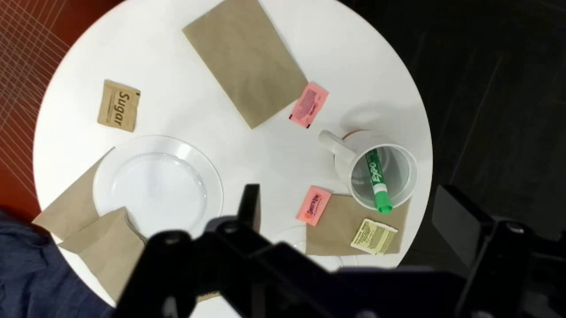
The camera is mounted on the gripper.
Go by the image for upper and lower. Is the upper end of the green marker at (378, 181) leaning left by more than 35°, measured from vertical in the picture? no
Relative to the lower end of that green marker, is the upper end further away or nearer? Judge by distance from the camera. further away
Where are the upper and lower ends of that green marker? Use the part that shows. (370, 149) and (386, 213)
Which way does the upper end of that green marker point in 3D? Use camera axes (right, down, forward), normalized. [0.00, -0.75, 0.66]
